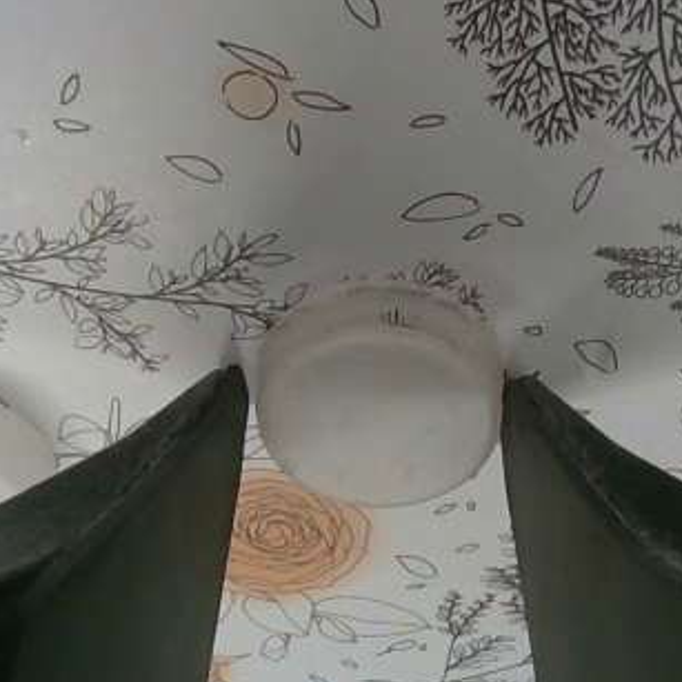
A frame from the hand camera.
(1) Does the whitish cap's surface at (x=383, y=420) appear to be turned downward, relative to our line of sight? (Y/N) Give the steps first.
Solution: Normal (right, down, forward): [-0.05, 0.56, -0.83]
Result: Y
